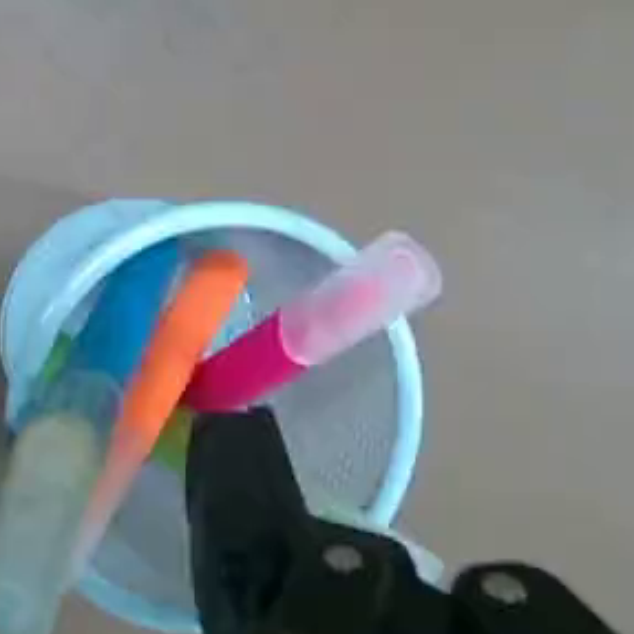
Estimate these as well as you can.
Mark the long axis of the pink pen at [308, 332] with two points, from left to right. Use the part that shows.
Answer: [186, 407] and [431, 256]
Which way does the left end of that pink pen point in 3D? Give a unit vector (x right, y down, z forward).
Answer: x=-0.77, y=0.49, z=0.40
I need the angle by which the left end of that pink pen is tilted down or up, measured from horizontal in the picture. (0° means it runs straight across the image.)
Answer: 32° down
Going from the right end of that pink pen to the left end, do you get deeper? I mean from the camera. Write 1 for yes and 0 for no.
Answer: 1
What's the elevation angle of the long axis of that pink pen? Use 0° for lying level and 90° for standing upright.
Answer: 37°
